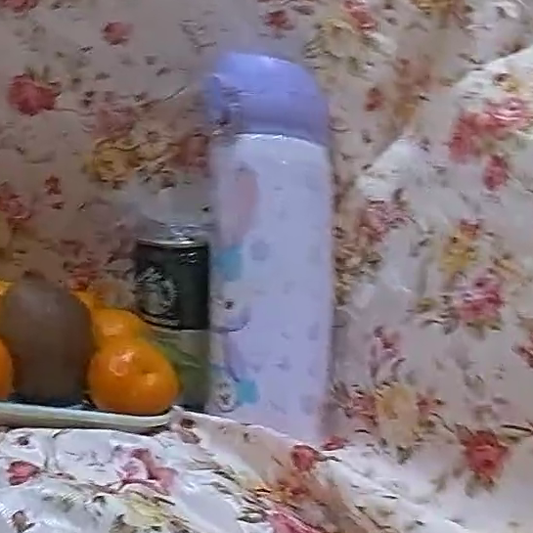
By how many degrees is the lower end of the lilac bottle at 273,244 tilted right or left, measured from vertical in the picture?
right by 2°
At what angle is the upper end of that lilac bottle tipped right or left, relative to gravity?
left by 10°
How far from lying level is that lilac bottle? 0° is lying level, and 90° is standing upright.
74°
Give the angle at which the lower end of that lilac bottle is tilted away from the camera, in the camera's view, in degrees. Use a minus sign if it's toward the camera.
-3
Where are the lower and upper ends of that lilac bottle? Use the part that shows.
268,436 and 256,53
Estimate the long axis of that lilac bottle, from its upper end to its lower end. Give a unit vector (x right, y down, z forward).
[-0.03, 1.00, -0.02]
